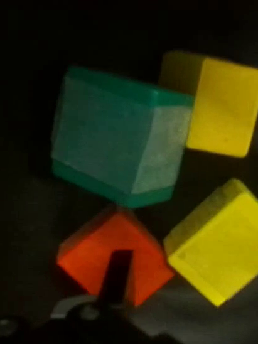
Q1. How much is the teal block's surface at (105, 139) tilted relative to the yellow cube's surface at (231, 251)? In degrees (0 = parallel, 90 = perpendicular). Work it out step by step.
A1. Normal (right, down, forward): (-0.50, 0.15, -0.85)
Other normal: (-0.02, 0.23, -0.97)
Result: 30°.

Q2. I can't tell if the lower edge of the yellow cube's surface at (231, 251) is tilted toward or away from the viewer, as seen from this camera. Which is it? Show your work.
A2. Normal (right, down, forward): (-0.02, 0.23, -0.97)
Result: Away.

